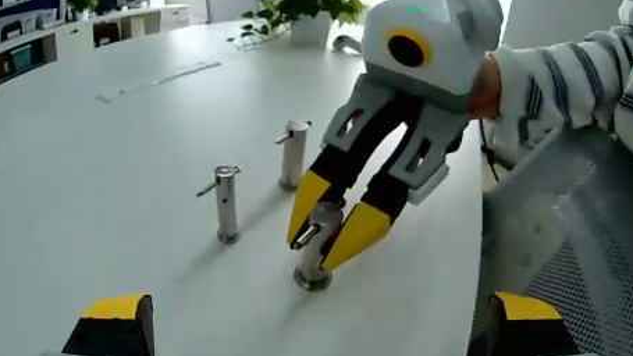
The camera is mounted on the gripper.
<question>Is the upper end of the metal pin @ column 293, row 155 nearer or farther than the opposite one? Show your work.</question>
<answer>Ends: upper column 296, row 120; lower column 290, row 191
Axis, lower to upper (right, down, forward): [0.11, -0.79, -0.61]
Result: nearer</answer>
